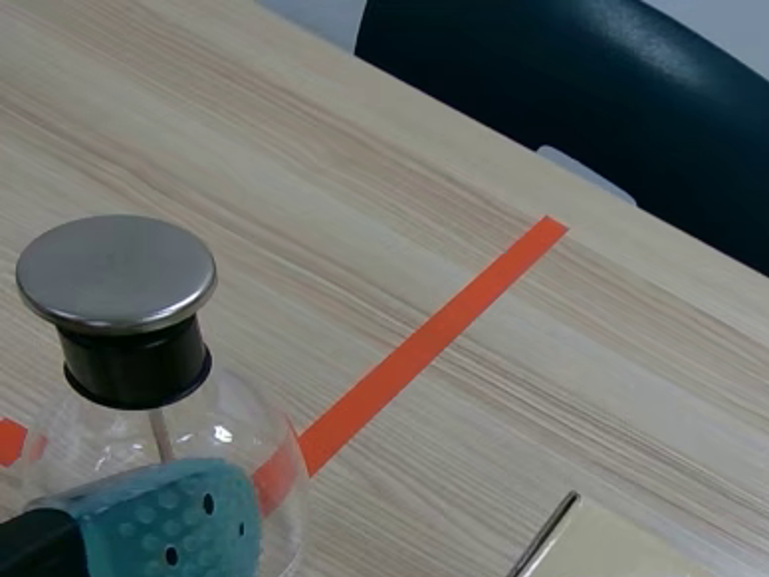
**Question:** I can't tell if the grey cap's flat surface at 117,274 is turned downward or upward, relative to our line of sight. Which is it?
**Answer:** upward

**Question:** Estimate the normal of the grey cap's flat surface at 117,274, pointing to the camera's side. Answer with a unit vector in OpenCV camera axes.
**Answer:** [0.03, -0.74, -0.67]

